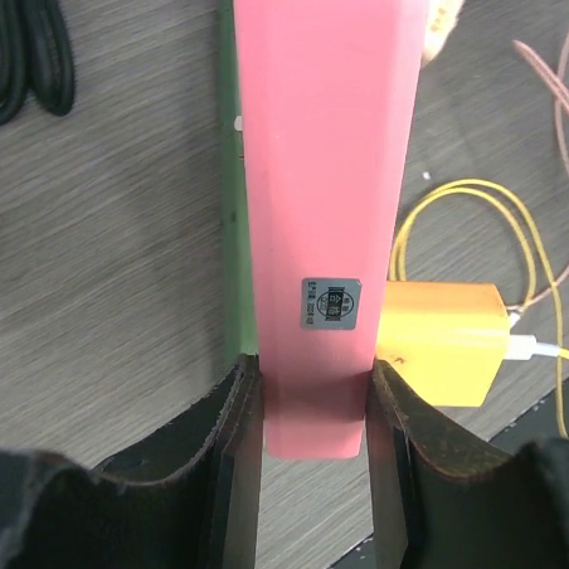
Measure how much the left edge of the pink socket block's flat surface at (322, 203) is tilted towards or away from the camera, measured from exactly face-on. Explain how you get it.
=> Normal (right, down, forward): (0.00, 0.63, -0.78)
Result: towards by 4°
